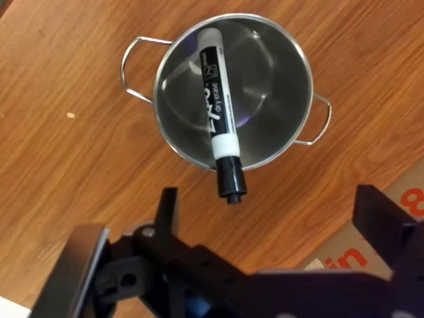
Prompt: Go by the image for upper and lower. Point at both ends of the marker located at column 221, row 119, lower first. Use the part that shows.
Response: column 235, row 203 and column 206, row 28

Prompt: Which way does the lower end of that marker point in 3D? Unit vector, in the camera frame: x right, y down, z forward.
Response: [0.14, 0.93, -0.34]

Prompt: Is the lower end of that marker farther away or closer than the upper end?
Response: closer

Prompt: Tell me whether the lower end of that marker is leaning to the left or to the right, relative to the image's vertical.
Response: right

